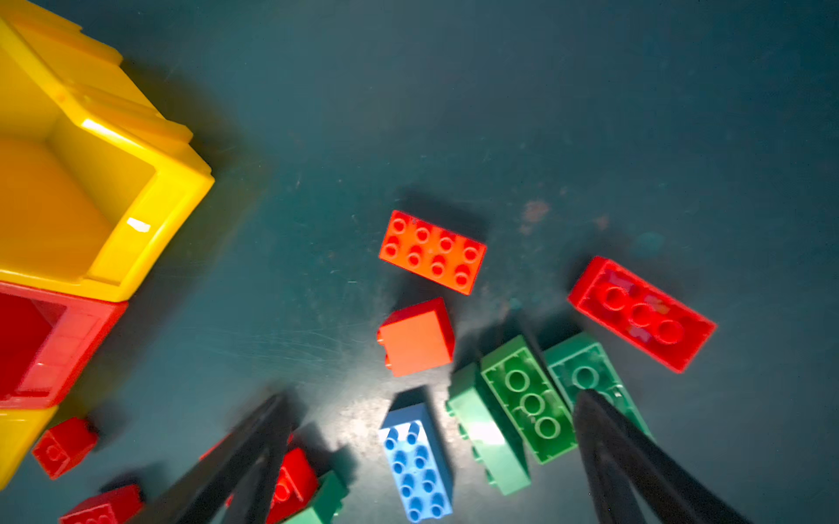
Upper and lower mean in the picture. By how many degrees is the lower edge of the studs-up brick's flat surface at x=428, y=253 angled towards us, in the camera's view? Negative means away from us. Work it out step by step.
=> Normal (right, down, forward): x=-0.18, y=0.10, z=-0.98
Result: -4
